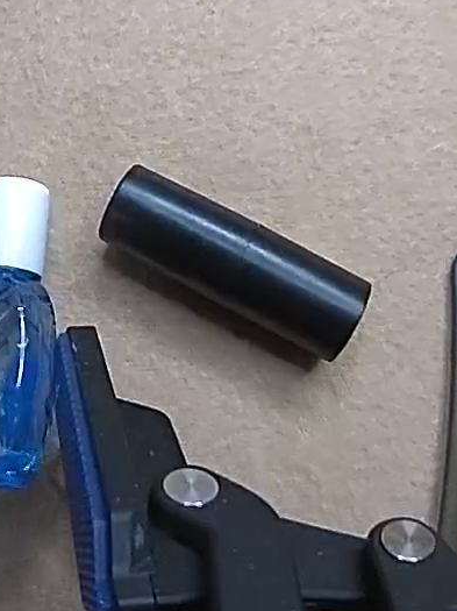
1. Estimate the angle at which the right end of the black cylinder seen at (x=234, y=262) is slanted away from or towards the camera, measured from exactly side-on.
2 degrees towards the camera.
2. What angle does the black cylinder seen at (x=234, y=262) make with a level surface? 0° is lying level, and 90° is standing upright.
0 degrees.
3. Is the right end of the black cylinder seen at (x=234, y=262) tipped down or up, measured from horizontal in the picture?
Down.
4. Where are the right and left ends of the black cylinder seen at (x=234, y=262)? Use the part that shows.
(x=354, y=329) and (x=111, y=195)
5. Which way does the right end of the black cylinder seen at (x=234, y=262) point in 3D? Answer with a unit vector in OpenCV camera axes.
[0.87, 0.49, -0.01]
